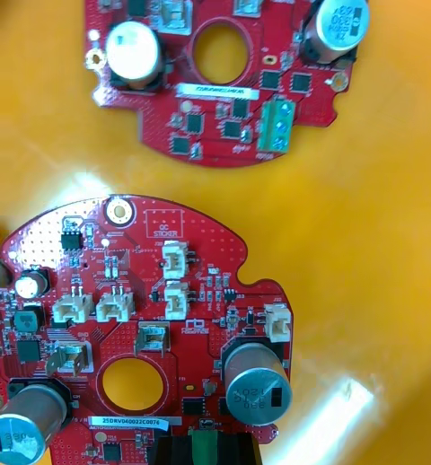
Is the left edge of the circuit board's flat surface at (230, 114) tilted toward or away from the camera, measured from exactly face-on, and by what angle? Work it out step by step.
Normal (right, down, forward): (0.05, 0.18, -0.98)
Result: Toward by 5 deg
